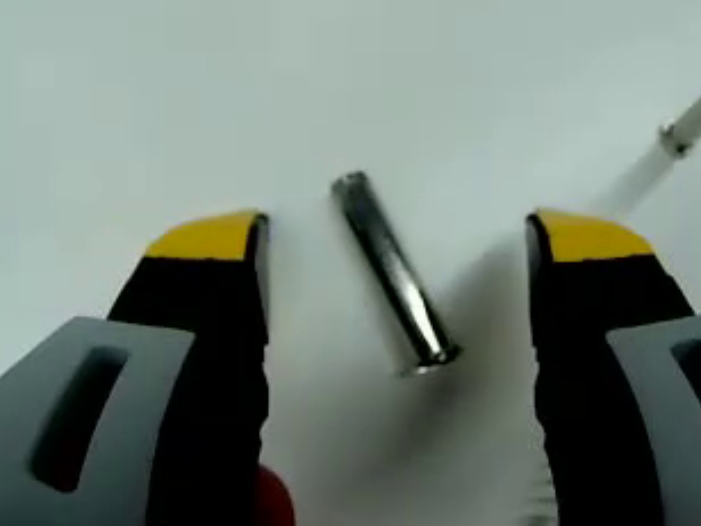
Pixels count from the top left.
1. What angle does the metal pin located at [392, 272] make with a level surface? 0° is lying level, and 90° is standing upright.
1°
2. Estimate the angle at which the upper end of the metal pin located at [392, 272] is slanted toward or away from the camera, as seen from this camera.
7° away from the camera
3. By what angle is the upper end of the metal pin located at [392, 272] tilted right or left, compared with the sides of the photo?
28° left
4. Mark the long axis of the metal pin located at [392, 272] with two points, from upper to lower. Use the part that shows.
[344, 176] and [443, 364]
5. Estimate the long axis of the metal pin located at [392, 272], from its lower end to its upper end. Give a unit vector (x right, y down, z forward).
x=-0.40, y=-0.90, z=0.16
